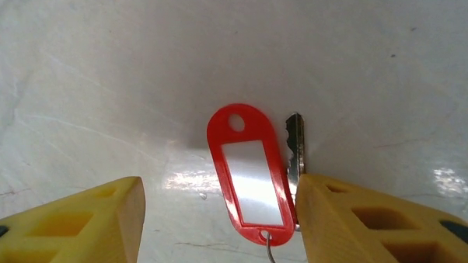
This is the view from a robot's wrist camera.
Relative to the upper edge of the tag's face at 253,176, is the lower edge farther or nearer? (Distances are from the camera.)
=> farther
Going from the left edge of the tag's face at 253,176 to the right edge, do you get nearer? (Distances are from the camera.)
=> yes
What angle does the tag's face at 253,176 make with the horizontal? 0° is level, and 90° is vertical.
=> 2 degrees
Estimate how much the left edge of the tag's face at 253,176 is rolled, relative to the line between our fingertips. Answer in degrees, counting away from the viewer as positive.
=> 21
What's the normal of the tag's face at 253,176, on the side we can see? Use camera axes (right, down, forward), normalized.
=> (-0.31, 0.41, -0.86)
